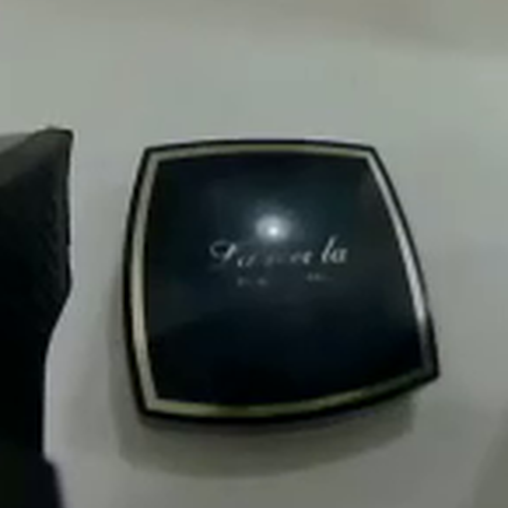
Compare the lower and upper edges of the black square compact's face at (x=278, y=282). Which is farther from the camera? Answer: the upper edge
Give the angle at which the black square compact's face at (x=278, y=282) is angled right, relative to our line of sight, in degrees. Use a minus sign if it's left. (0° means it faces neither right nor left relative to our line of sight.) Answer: 7
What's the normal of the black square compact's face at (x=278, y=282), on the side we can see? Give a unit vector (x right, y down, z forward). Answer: [0.08, -0.31, -0.95]
